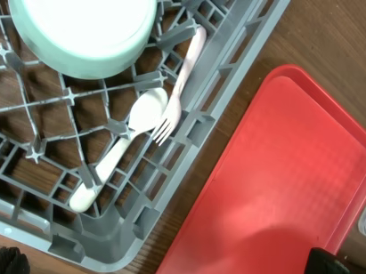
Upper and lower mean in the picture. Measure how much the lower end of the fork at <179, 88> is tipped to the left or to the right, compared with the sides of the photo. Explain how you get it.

Ends: lower <159, 145>; upper <202, 26>
Result: 20 deg left

